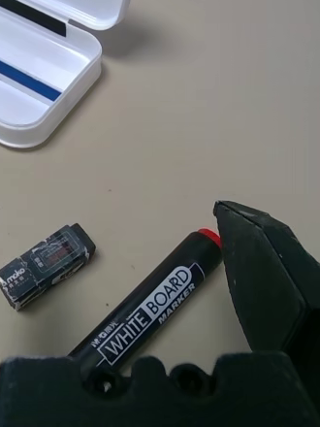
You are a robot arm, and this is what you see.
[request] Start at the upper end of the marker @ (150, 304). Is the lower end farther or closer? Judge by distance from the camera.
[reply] Closer
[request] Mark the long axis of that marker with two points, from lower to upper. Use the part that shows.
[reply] (81, 374) and (217, 235)
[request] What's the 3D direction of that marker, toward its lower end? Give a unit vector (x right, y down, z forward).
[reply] (-0.63, 0.58, -0.51)
